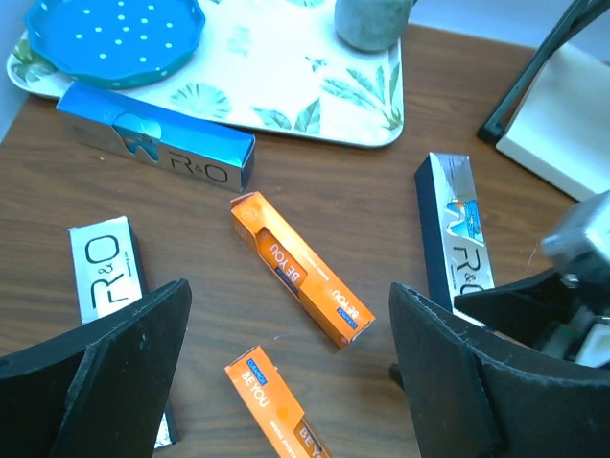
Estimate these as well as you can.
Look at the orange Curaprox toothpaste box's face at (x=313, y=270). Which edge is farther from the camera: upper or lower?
the upper edge
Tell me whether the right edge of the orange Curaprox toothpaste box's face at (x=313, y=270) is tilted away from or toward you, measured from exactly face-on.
away from me
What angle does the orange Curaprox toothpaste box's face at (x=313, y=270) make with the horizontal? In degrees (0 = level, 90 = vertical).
1 degree
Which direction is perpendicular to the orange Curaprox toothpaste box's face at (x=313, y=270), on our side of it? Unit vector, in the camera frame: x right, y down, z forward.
x=0.12, y=-0.42, z=-0.90
